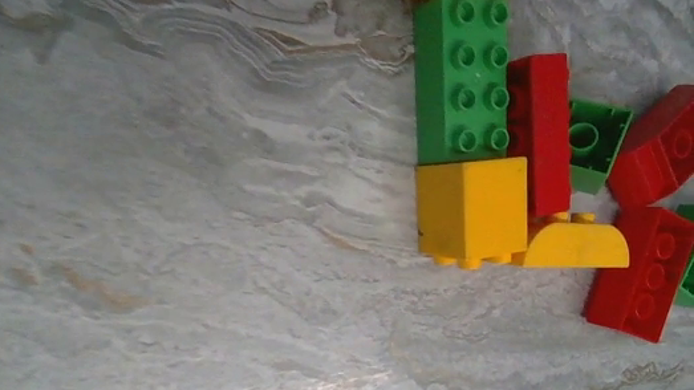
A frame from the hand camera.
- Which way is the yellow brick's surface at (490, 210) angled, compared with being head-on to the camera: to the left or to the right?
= right
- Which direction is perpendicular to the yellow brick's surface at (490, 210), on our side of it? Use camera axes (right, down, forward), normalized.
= (0.42, 0.01, -0.91)
